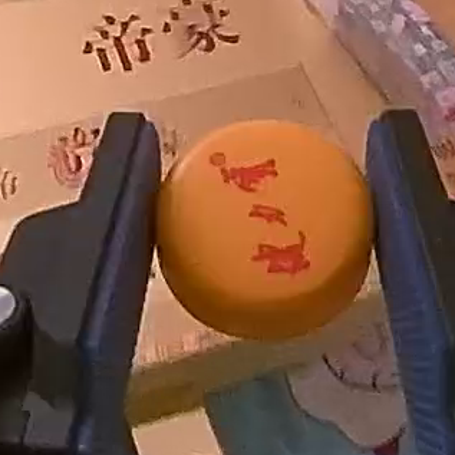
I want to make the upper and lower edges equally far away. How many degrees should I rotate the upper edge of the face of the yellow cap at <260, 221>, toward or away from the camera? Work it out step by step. Normal (right, down, forward): (-0.01, -0.42, -0.91)
Result: Turn it 25° toward the camera
